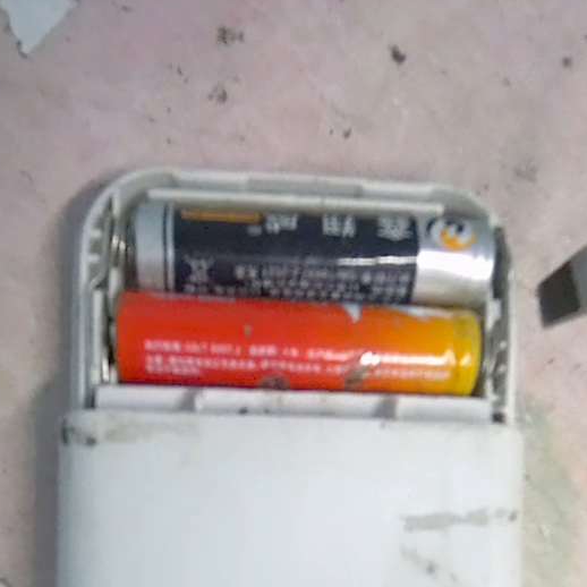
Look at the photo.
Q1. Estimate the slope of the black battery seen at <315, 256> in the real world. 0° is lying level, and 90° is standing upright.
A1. 2 degrees

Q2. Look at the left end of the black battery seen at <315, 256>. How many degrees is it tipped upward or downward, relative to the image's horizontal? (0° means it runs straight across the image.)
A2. up by 2 degrees

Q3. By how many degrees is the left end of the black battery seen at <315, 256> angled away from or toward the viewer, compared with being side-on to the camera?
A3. toward by 6 degrees

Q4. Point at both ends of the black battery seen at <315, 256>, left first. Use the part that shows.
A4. <124, 248> and <508, 264>

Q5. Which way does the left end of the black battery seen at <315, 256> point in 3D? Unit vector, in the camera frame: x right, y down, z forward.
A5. [-1.00, -0.04, -0.08]

